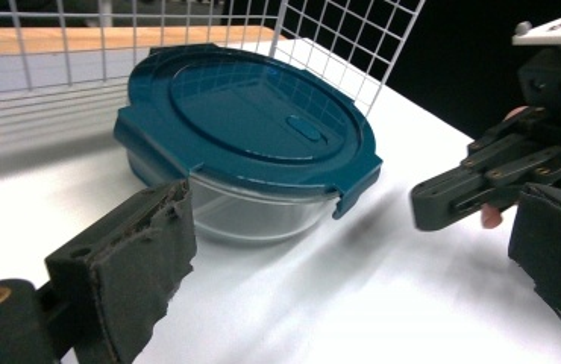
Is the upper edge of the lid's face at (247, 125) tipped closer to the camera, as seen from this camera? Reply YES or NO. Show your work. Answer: Normal (right, down, forward): [0.27, -0.70, -0.66]
Result: NO
